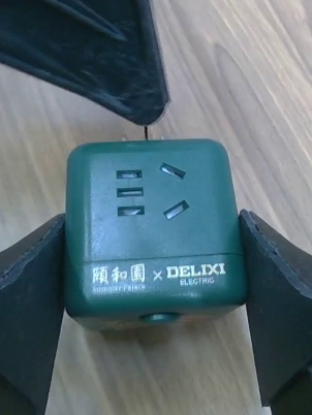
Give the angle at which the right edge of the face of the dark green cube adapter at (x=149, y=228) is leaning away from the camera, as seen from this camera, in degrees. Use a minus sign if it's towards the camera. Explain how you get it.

Normal (right, down, forward): [0.04, -0.35, -0.94]
Result: 1

